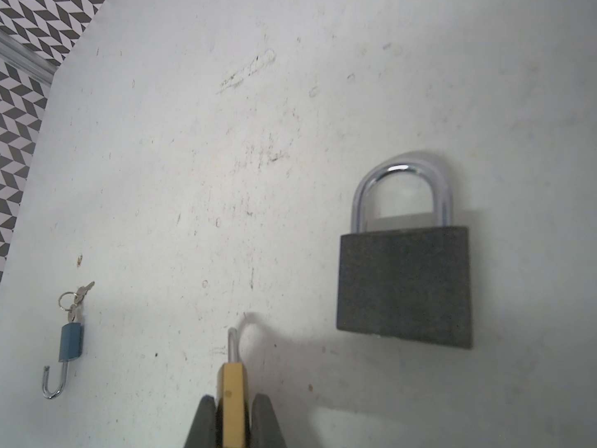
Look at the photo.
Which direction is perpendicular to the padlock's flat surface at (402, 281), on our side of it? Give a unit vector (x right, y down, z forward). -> (-0.51, -0.32, -0.80)
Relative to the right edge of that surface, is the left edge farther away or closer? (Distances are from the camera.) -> Farther away
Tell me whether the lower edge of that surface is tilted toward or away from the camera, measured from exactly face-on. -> Toward the camera
